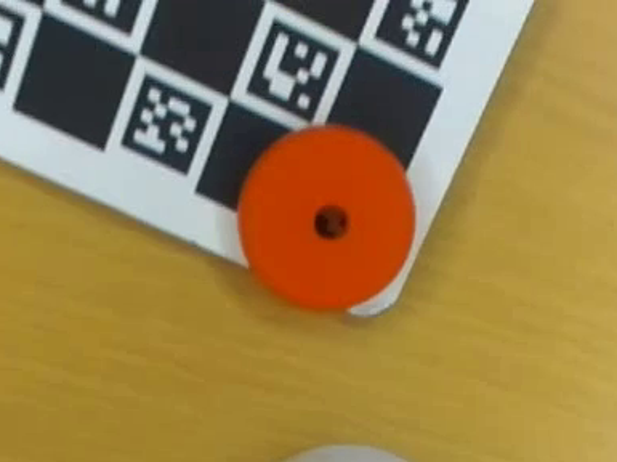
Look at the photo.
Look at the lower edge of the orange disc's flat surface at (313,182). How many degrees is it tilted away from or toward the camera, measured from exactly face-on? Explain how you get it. Normal (right, down, forward): x=0.08, y=0.09, z=-0.99
Result: Away from the camera by 3°
